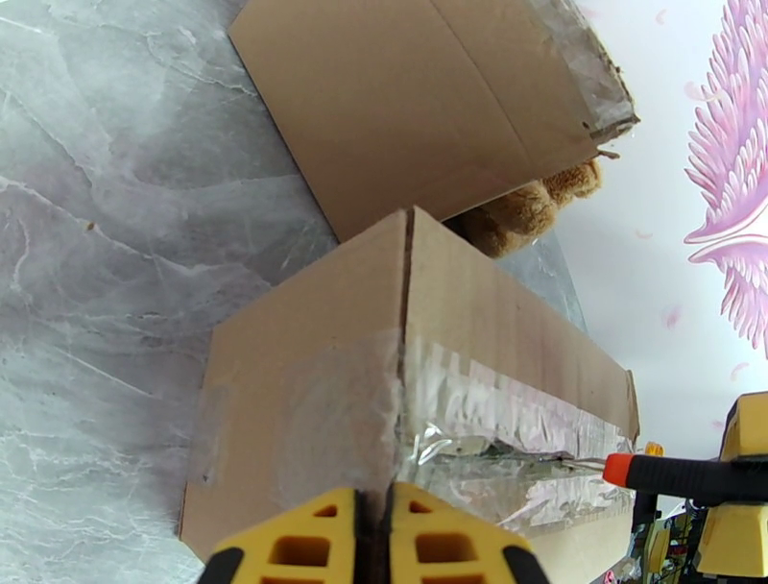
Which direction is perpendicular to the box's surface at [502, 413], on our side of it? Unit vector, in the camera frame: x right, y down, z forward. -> x=0.65, y=-0.24, z=-0.72
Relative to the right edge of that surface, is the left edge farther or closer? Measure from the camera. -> closer
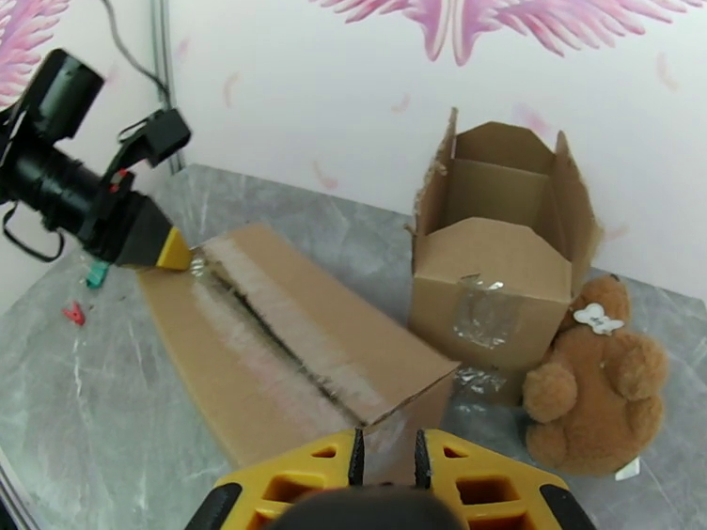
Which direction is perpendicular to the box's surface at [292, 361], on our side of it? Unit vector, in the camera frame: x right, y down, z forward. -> x=-0.05, y=-0.78, z=-0.62
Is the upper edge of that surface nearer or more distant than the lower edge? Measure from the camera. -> more distant
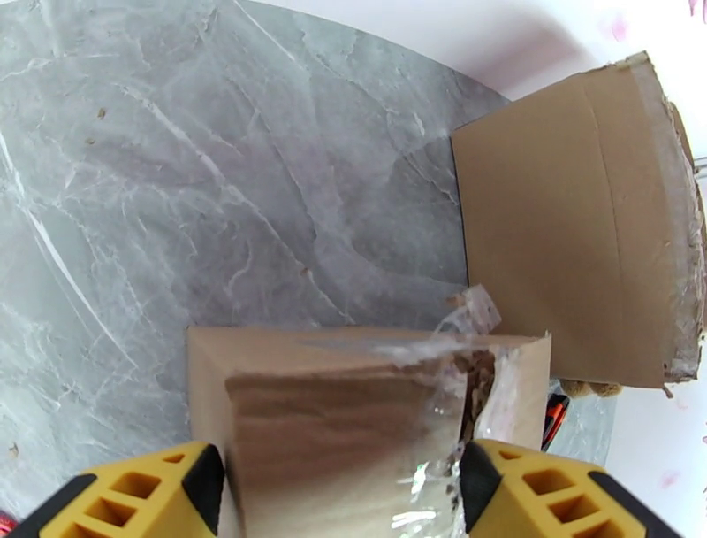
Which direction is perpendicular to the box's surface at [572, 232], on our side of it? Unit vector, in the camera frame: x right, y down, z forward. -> x=-0.88, y=0.06, z=-0.47
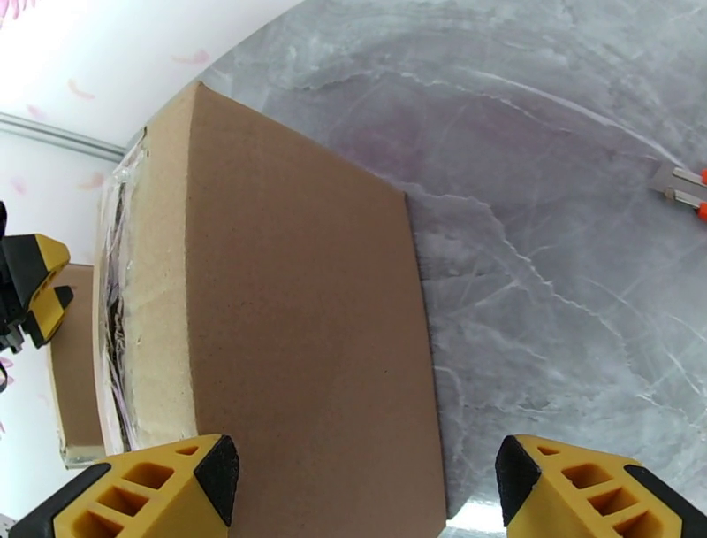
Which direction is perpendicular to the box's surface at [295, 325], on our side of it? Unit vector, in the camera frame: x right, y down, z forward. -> x=0.78, y=-0.22, z=-0.59
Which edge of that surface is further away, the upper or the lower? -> upper
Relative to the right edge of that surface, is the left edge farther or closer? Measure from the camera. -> closer
